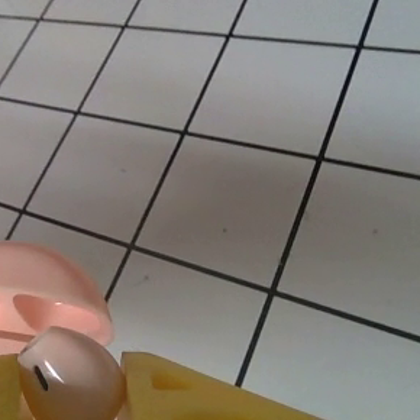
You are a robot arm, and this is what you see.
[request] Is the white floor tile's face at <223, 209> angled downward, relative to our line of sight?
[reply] No.
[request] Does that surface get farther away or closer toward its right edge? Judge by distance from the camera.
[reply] Closer.
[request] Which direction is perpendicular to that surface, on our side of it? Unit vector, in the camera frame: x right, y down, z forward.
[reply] (-0.18, -0.47, -0.87)
